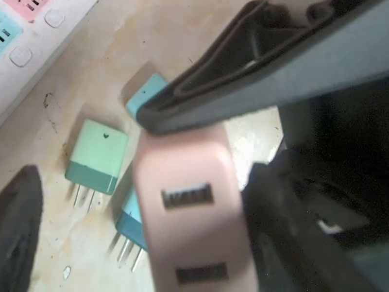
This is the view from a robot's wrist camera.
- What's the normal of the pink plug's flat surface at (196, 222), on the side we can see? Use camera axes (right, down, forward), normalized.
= x=0.02, y=0.39, z=-0.92
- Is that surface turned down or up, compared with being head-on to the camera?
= down
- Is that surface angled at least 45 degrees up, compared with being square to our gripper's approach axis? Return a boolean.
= false
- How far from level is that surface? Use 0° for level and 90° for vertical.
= 28 degrees
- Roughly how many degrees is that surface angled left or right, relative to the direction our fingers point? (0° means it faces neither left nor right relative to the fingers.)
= 8 degrees left
